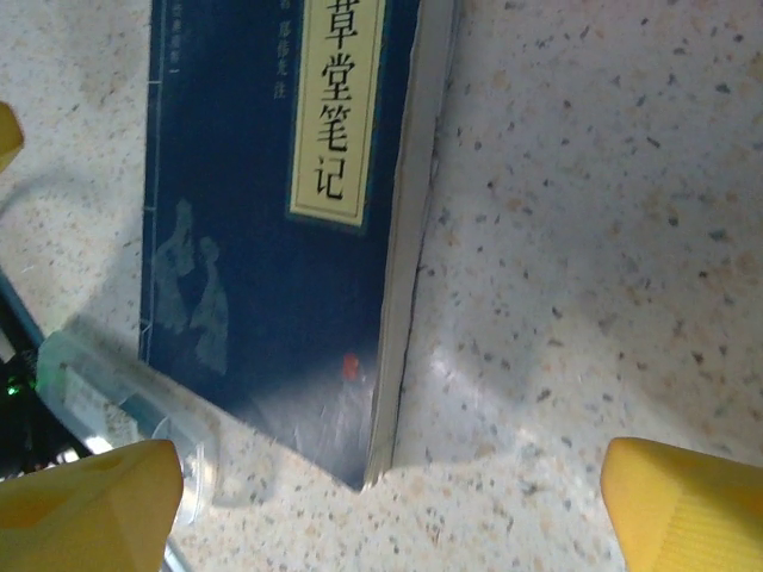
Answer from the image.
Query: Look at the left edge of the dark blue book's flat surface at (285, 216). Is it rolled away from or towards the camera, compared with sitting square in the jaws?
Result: away
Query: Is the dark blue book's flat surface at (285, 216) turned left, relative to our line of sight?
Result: yes
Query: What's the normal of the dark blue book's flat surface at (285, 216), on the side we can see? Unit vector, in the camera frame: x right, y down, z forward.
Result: [-0.60, 0.10, -0.80]
